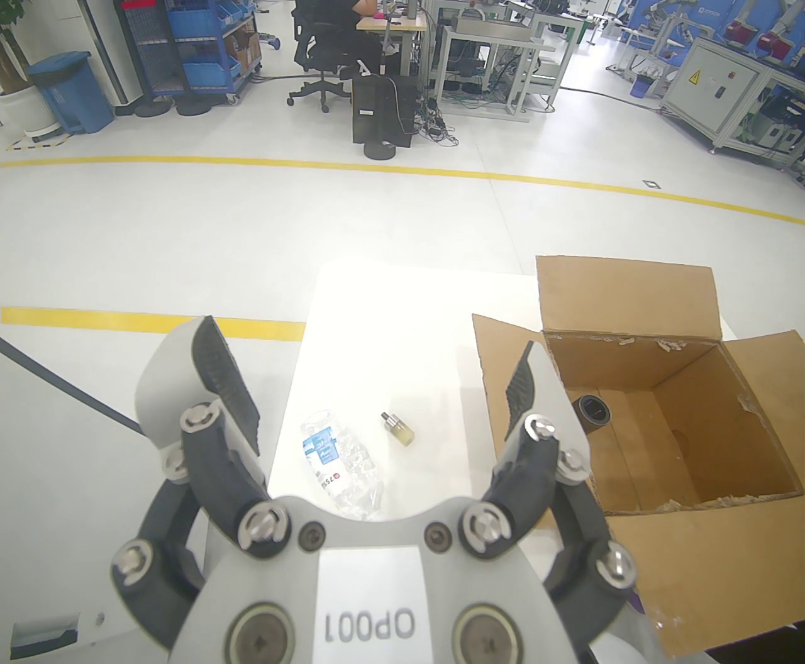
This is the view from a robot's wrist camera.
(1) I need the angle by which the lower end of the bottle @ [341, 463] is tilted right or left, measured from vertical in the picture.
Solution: 30° right
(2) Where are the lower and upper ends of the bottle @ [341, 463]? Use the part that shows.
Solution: [372, 518] and [313, 414]
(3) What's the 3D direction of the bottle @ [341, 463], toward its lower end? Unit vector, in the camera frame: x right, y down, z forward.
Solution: x=0.58, y=0.75, z=-0.32
